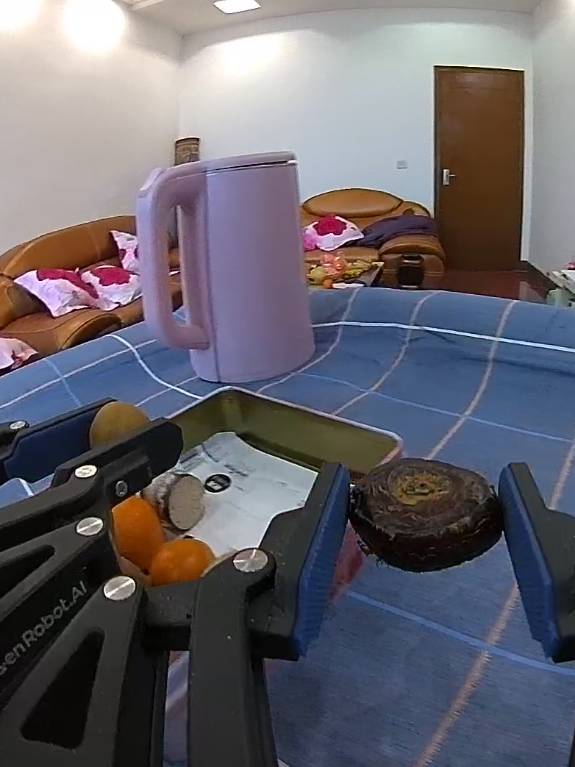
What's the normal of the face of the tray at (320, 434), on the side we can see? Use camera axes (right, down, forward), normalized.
x=-0.67, y=0.45, z=-0.59
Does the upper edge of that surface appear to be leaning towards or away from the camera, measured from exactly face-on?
towards
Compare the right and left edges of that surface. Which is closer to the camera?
right
